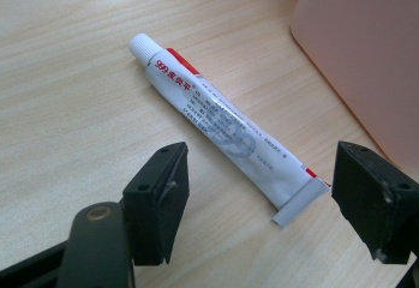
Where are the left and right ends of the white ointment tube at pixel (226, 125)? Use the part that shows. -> (131, 40) and (314, 205)
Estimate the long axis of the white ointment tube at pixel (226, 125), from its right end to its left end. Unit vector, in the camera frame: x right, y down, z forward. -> (-0.73, -0.67, 0.13)
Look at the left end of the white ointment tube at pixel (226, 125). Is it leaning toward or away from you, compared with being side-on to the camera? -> Away.
